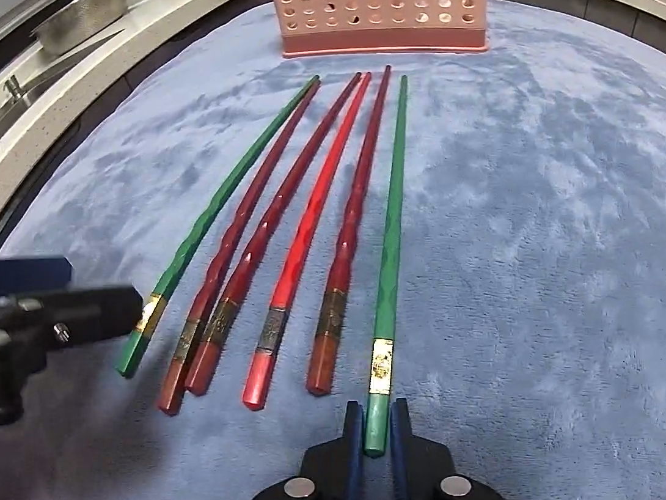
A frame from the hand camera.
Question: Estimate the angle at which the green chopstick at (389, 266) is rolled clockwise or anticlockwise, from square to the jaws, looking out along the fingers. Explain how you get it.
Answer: Ends: upper (404, 76); lower (374, 457)
Axis, lower to upper (right, down, forward): (0.15, -0.78, 0.61)
Fingers: (0.12, -0.07, 0.99)
Result: clockwise by 6 degrees

